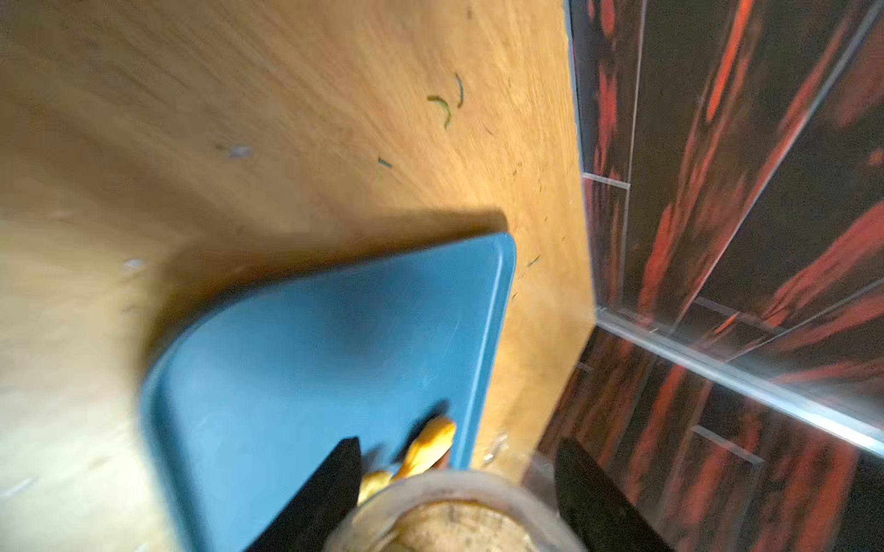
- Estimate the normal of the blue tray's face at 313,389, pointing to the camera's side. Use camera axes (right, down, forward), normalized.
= [0.74, 0.36, -0.56]
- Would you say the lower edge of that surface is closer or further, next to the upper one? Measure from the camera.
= further
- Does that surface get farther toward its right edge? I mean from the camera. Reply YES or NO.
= YES
